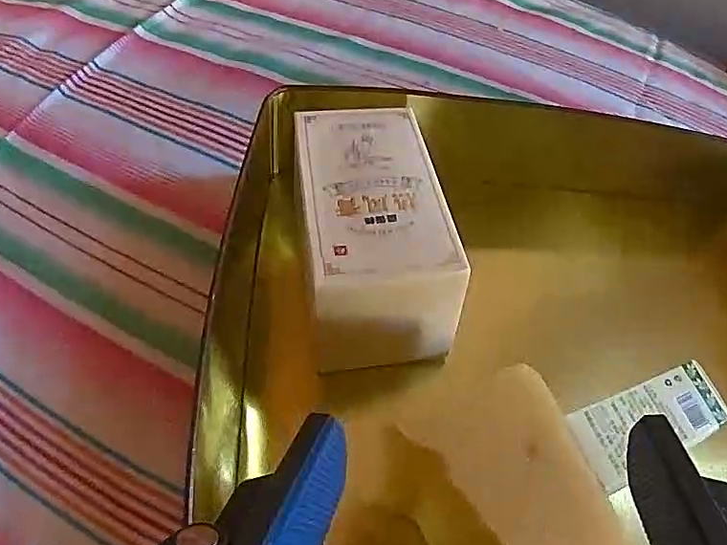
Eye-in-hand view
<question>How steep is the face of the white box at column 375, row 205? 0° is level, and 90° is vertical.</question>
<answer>3°</answer>
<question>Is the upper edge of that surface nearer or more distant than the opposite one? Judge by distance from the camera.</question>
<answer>More distant</answer>
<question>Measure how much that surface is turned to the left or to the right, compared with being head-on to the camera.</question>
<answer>4° right</answer>
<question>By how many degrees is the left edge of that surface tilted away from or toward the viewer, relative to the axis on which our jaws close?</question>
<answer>10° toward</answer>
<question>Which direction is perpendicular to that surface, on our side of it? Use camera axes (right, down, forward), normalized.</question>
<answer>(0.03, -0.60, -0.80)</answer>
